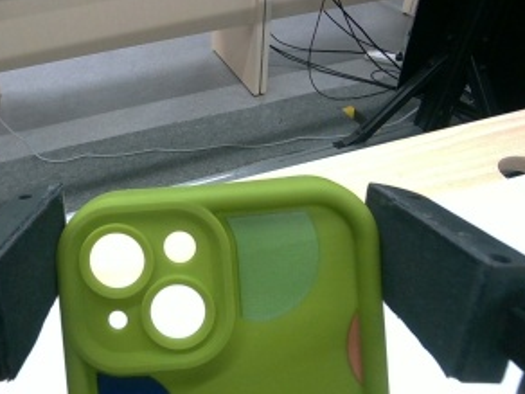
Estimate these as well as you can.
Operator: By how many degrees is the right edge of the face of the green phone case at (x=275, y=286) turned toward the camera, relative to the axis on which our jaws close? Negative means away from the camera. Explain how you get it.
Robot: Normal (right, down, forward): x=0.24, y=0.06, z=-0.97
Line between the fingertips: x=0.98, y=0.00, z=0.20
Result: -2
